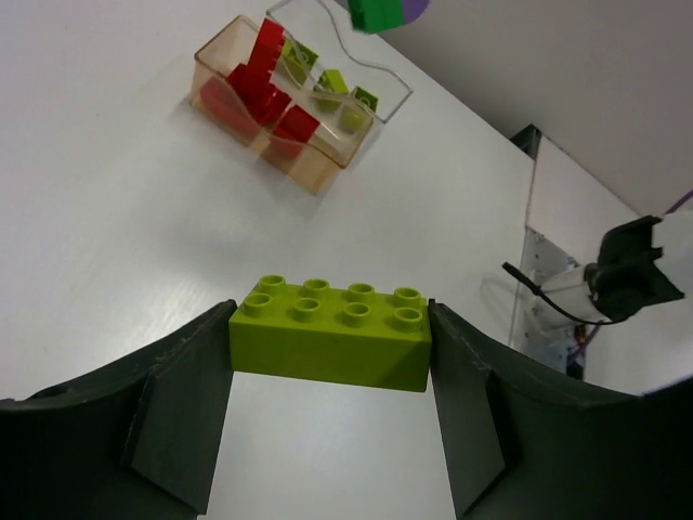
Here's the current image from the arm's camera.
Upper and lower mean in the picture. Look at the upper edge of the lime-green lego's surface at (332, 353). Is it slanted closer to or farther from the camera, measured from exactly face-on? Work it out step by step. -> Normal (right, down, forward): (-0.11, 0.34, -0.93)
Result: closer
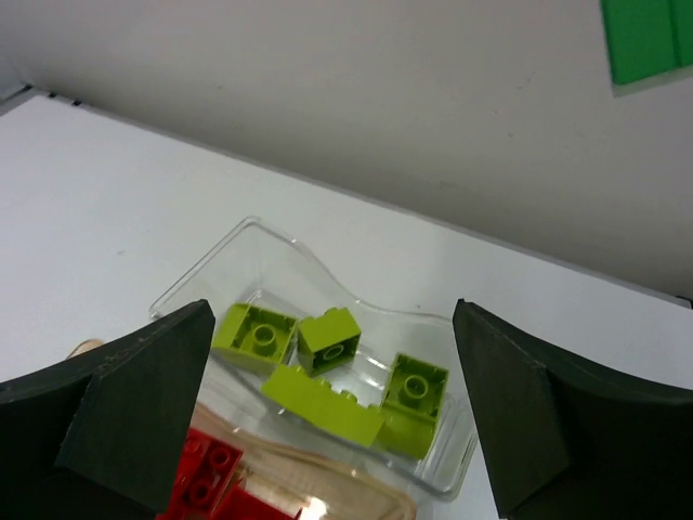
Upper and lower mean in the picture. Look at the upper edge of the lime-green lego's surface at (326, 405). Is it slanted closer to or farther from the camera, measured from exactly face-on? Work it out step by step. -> Normal (right, down, forward): (0.07, -0.64, -0.76)
Result: farther
